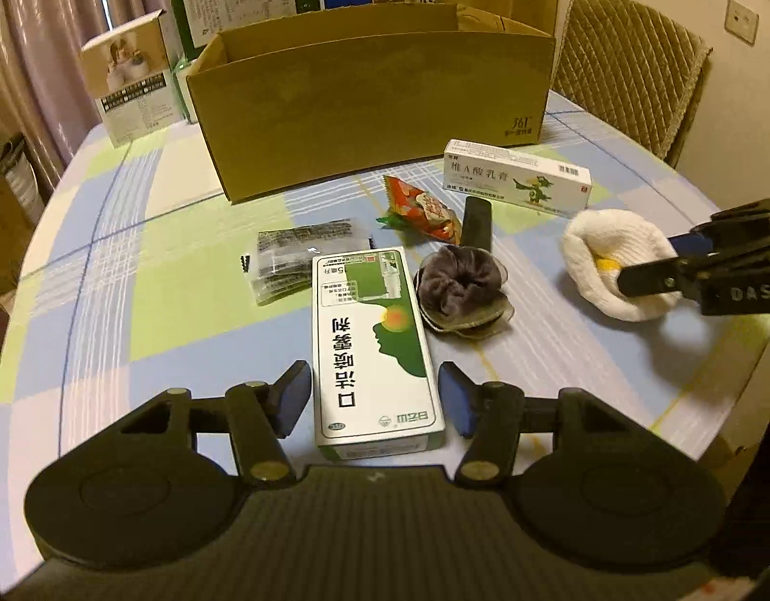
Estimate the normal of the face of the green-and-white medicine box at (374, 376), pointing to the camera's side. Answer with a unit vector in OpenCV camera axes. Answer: x=-0.05, y=-0.59, z=-0.81
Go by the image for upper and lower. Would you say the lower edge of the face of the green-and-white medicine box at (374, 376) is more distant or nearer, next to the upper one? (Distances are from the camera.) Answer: nearer
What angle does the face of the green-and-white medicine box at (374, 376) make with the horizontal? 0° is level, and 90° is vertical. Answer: 1 degree
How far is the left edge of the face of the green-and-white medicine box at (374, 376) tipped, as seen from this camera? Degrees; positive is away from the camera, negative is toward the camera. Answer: 5
